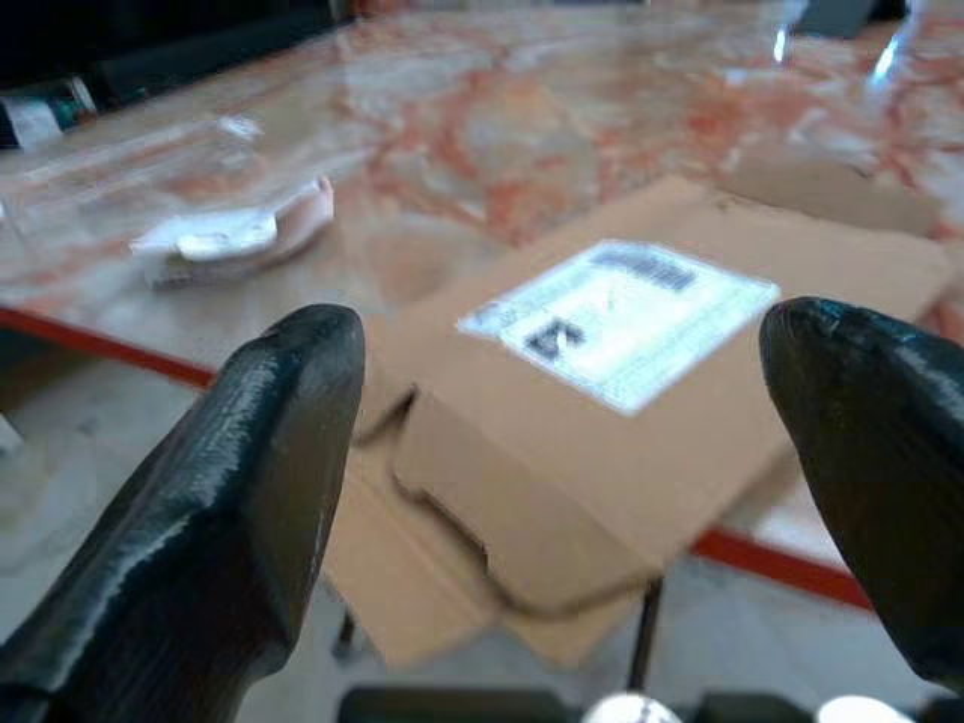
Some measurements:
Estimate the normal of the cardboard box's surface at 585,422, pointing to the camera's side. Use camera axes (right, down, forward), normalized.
x=-0.07, y=-0.78, z=-0.63
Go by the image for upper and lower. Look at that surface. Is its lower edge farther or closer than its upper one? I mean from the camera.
closer
